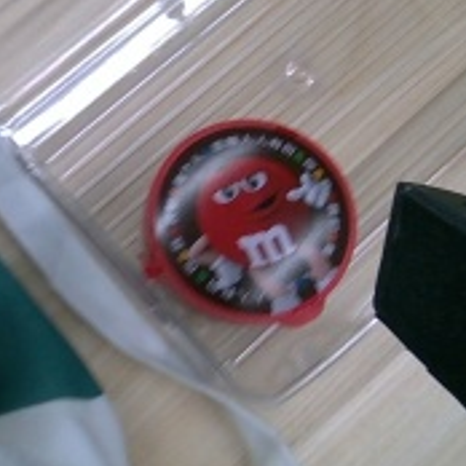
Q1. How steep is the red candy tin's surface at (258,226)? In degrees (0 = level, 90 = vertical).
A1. 3°

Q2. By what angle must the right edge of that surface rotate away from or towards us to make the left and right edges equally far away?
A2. Turn it towards us by 13°

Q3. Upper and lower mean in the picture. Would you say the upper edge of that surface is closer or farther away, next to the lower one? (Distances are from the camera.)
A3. Farther away

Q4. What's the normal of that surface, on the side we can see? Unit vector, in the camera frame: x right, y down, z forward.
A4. [0.17, -0.22, -0.96]

